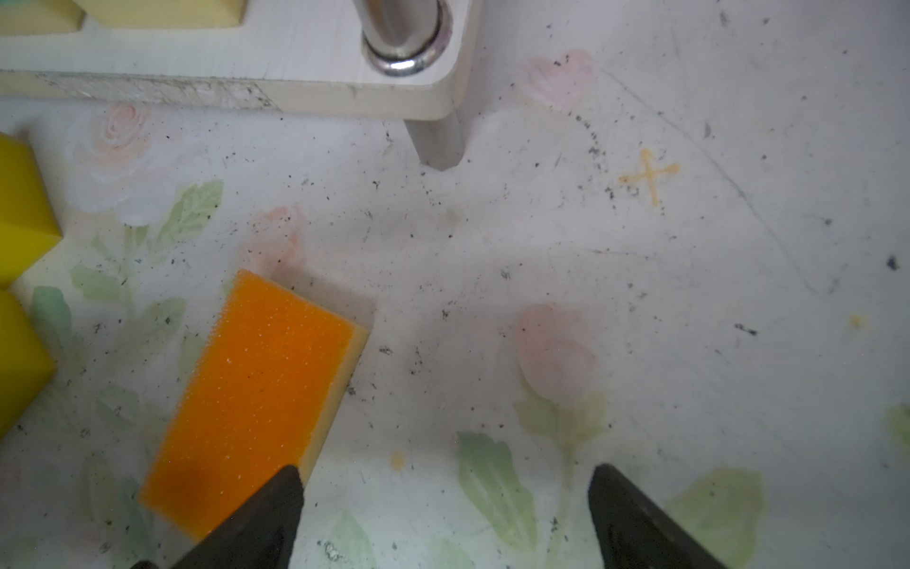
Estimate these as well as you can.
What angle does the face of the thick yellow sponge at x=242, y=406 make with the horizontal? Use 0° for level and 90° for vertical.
3°.
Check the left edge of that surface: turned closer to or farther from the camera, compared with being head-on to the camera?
Farther.
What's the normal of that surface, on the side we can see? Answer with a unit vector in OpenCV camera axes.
x=-0.13, y=-0.15, z=-0.98
